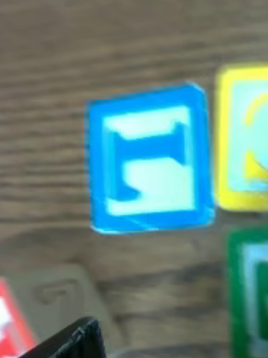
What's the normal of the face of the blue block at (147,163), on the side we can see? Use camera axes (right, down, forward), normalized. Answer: x=-0.55, y=-0.05, z=-0.84
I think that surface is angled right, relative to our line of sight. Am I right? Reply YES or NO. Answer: NO
